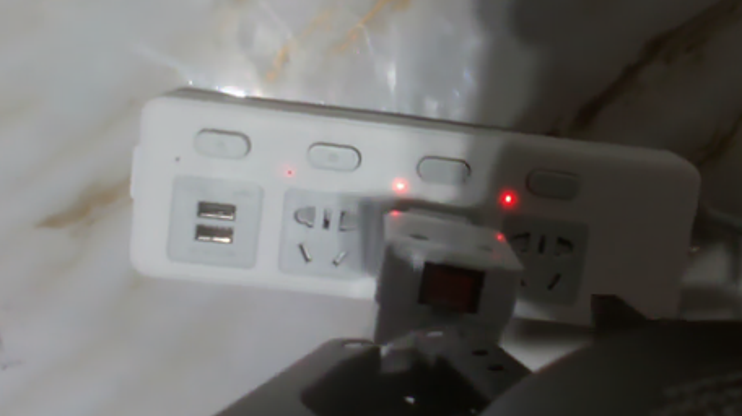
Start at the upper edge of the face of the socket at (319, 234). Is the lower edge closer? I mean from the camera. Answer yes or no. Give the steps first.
Normal (right, down, forward): x=-0.01, y=0.25, z=-0.97
Result: no

